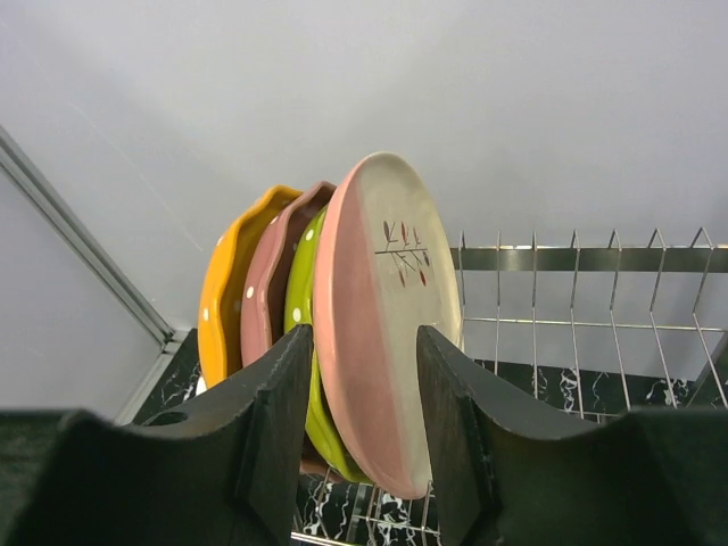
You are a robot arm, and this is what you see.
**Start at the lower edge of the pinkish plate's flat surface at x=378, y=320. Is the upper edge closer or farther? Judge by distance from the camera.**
Farther

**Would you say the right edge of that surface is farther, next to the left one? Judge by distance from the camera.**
Yes

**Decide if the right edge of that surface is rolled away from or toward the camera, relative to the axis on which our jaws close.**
Away

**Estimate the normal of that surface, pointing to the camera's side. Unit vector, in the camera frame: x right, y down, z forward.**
[0.88, -0.14, -0.45]

